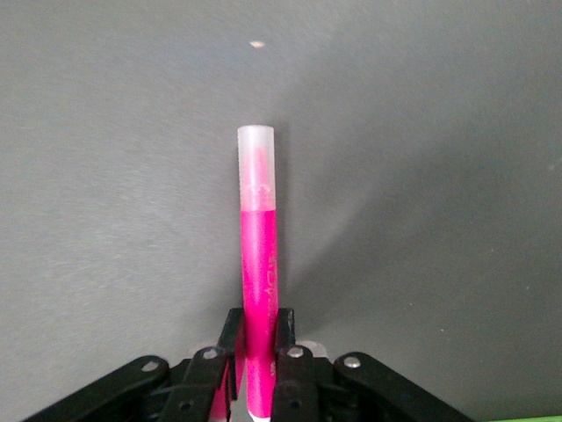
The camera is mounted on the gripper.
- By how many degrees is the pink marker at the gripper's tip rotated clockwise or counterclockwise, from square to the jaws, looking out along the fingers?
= 1° clockwise
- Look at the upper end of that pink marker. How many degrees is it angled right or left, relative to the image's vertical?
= 0°
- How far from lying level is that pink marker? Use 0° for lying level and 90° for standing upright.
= 2°
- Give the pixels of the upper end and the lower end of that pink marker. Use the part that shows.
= 258,126 and 260,421
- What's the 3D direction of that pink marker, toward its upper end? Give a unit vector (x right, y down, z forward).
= (0.00, -1.00, -0.05)
